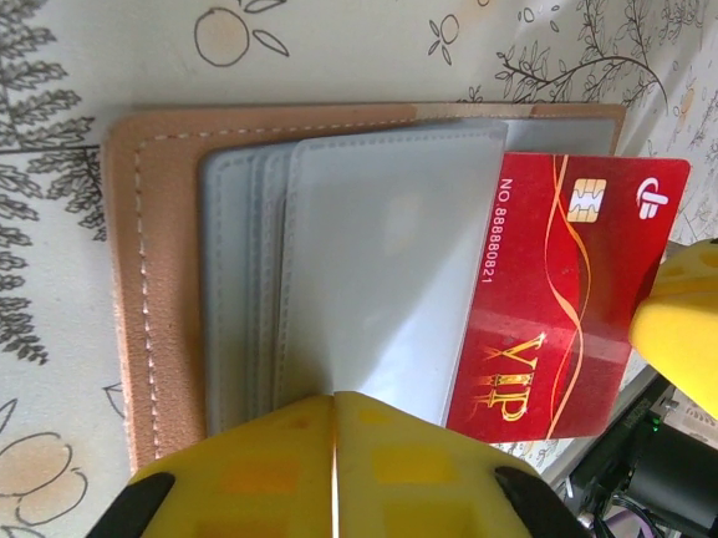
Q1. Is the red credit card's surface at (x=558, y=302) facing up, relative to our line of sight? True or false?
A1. False

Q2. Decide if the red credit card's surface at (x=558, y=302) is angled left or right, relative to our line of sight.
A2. Right

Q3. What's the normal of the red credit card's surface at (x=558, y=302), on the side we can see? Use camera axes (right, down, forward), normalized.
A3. (0.23, 0.41, -0.88)

